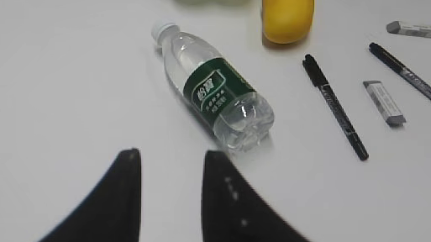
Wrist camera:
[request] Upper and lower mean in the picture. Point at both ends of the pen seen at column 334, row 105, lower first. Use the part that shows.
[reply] column 366, row 160 and column 305, row 55
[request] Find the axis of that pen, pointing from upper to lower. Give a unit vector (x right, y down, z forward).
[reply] (0.25, 0.80, -0.54)
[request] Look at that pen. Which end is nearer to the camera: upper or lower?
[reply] Lower.
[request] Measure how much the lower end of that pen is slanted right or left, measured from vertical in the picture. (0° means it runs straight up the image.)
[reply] Right by 30 deg.
